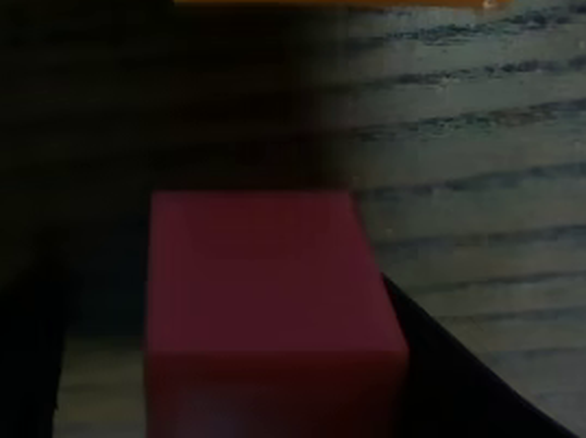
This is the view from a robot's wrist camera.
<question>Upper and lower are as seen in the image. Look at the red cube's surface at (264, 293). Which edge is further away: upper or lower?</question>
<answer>the upper edge</answer>
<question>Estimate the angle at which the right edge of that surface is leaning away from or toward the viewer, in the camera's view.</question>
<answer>4 degrees away from the viewer</answer>
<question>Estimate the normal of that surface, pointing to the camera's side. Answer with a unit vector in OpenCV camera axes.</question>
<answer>[0.07, -0.77, -0.64]</answer>
